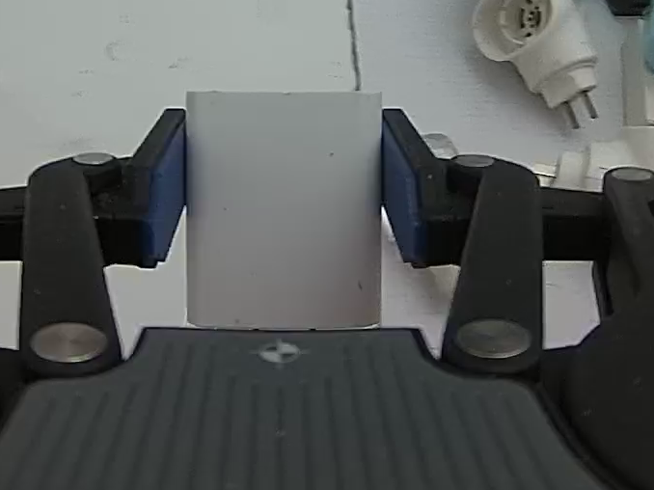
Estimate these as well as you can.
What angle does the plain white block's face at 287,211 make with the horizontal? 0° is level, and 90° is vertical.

38 degrees

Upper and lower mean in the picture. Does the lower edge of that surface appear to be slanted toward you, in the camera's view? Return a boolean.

false

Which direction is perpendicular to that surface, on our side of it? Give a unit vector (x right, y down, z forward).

[0.05, 0.26, -0.96]

